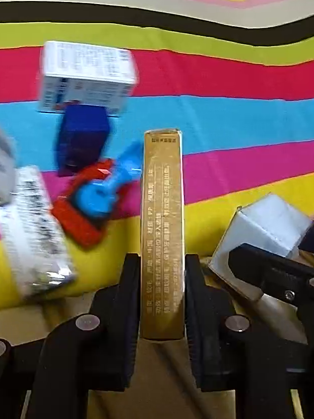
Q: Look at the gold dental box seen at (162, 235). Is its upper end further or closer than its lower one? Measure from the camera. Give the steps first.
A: Ends: upper (161, 128); lower (162, 341)
Axis, lower to upper (right, down, forward): x=0.00, y=-0.97, z=0.26
Result: further
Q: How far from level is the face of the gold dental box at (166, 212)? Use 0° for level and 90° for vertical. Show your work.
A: Normal (right, down, forward): x=-0.03, y=-0.27, z=-0.96
Up: x=0.39, y=-0.38, z=-0.84
Result: 26°
